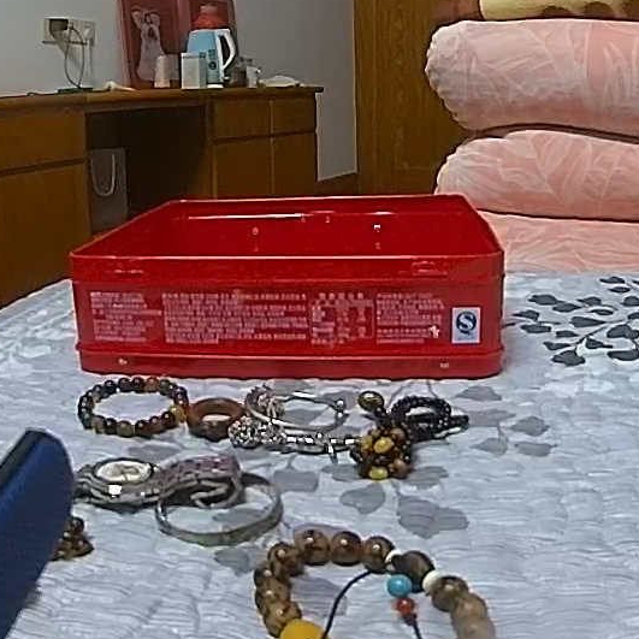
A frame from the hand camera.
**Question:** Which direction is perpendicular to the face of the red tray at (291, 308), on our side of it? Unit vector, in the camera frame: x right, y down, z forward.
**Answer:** x=-0.09, y=0.28, z=-0.96

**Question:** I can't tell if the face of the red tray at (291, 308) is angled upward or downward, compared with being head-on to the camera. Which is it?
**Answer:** down

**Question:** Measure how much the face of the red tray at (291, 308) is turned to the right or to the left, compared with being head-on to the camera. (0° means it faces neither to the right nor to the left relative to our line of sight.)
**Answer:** left by 8°

